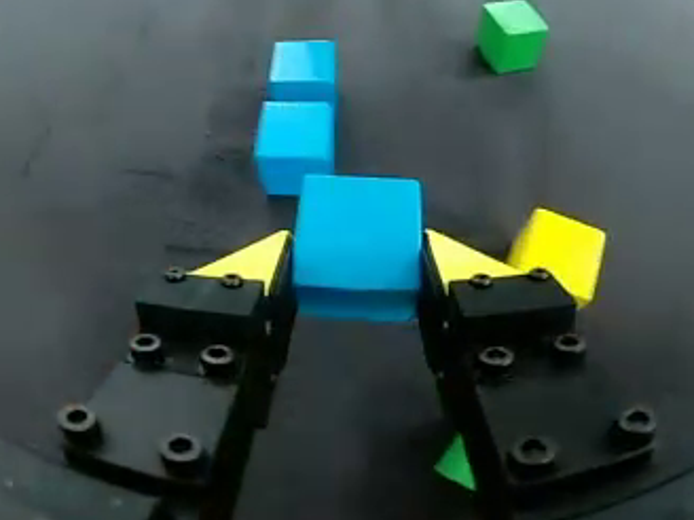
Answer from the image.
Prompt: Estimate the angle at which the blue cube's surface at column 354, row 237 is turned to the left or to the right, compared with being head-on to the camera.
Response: 0 degrees

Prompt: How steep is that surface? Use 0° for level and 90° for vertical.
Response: 1 degree

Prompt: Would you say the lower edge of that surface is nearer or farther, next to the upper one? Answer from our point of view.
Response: nearer

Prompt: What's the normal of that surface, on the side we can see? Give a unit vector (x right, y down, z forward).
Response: [-0.01, -0.40, -0.92]

